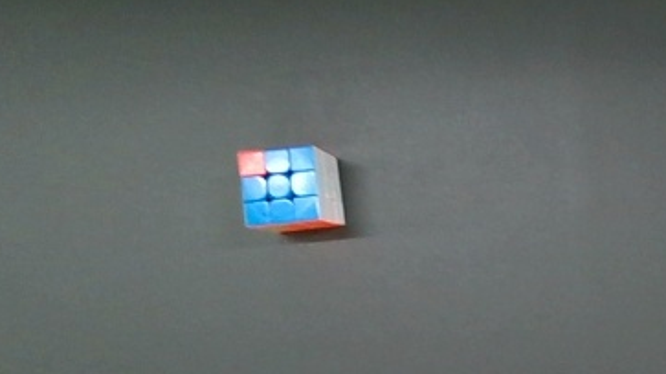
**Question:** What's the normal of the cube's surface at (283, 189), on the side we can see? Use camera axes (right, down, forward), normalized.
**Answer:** (-0.31, -0.12, -0.94)

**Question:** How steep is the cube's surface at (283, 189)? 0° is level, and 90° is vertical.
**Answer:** 0°

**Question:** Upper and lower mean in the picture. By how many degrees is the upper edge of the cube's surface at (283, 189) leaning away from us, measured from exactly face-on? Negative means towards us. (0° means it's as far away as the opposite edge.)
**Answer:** 7

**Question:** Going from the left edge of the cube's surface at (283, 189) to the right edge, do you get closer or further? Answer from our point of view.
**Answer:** closer

